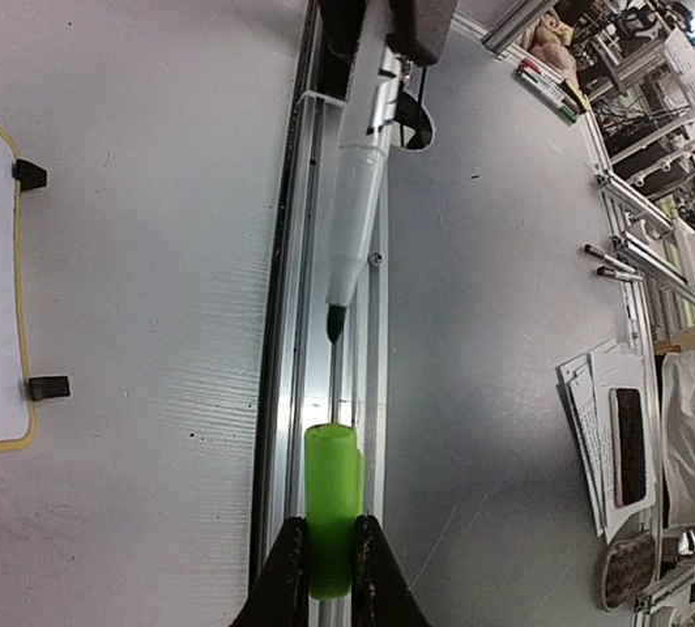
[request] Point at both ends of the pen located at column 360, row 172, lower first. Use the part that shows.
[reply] column 334, row 342 and column 386, row 0
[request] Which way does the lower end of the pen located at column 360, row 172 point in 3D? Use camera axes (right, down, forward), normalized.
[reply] (-0.15, 0.99, 0.06)
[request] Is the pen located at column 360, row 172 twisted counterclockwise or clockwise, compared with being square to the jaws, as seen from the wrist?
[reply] Clockwise.
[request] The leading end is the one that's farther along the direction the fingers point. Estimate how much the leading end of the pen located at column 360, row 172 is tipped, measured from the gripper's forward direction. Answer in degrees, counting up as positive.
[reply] 67
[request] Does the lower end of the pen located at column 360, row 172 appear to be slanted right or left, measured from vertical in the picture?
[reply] Left.
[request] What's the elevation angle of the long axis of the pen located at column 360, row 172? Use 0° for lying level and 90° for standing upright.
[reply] 23°.
